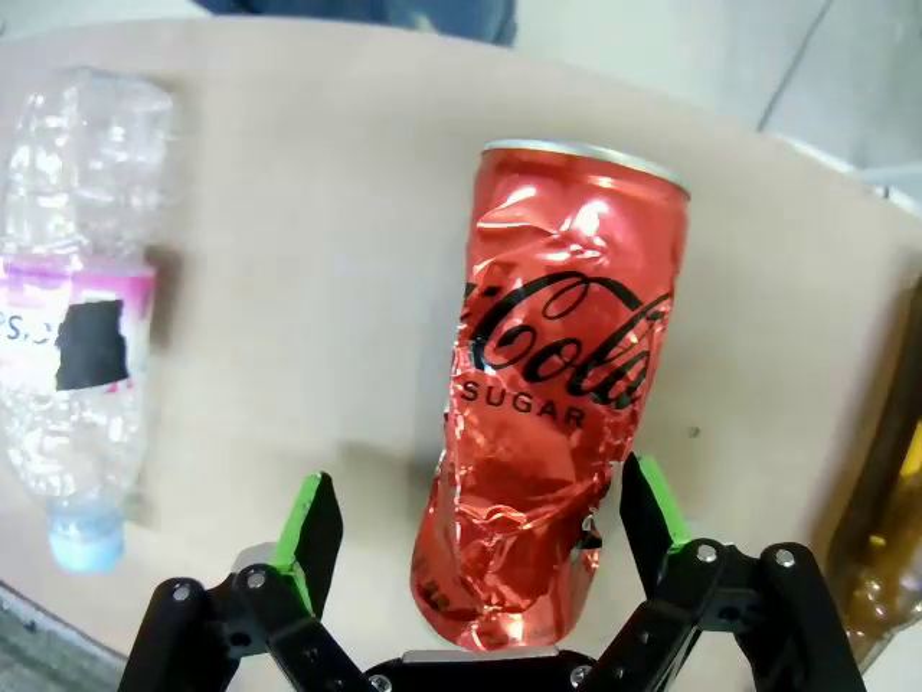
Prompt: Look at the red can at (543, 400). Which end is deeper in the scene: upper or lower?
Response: Lower

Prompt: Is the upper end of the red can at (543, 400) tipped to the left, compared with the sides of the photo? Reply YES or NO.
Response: NO

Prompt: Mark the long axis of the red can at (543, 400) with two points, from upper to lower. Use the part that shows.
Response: (583, 144) and (488, 653)

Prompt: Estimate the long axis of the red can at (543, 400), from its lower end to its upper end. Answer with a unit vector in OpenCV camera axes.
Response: (0.13, -0.97, -0.21)

